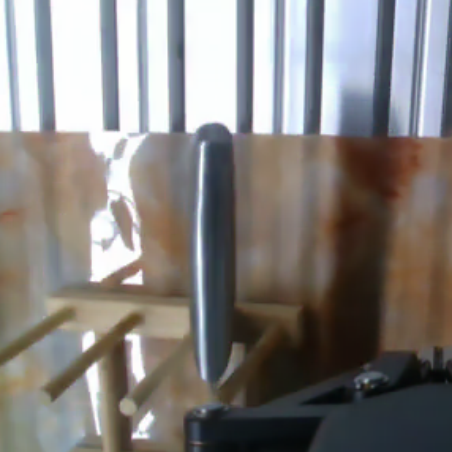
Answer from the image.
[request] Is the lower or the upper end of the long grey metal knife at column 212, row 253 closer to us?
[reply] Upper.
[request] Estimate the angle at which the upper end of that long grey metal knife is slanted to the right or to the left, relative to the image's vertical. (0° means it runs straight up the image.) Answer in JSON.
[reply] {"direction": "right", "degrees": 1}
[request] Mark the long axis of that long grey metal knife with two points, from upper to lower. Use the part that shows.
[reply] column 214, row 123 and column 210, row 389
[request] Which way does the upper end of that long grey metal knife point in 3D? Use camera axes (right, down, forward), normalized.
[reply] [0.00, -0.96, -0.28]
